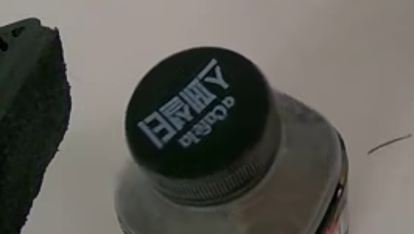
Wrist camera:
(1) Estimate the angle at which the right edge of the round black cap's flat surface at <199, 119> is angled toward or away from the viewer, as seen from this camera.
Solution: Toward the viewer by 14°.
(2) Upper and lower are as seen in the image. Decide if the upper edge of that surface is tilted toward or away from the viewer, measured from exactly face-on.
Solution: Away from the viewer.
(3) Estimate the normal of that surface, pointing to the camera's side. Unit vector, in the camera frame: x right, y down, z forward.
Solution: (-0.20, -0.42, -0.88)
